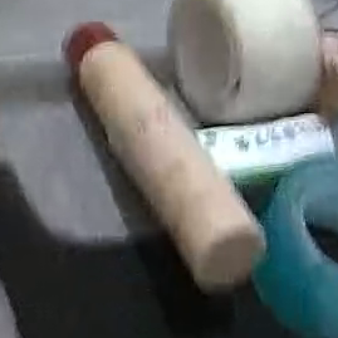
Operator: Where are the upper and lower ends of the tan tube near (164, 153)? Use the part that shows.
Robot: (78, 27) and (242, 282)
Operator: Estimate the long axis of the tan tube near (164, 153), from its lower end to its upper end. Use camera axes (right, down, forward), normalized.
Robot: x=-0.39, y=-0.59, z=0.71
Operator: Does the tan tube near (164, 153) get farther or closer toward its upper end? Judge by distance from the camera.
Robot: Farther
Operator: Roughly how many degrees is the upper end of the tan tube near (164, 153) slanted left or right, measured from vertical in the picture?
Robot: 33 degrees left
